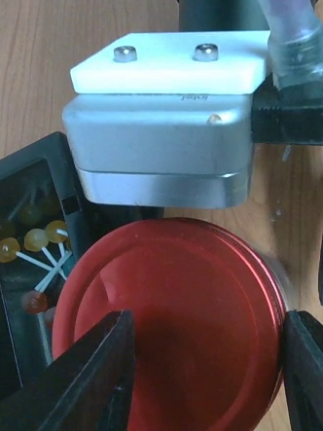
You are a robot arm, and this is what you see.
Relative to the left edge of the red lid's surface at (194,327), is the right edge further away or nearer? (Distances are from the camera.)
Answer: nearer
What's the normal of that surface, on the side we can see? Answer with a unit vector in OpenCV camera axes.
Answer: x=-0.38, y=-0.06, z=-0.92
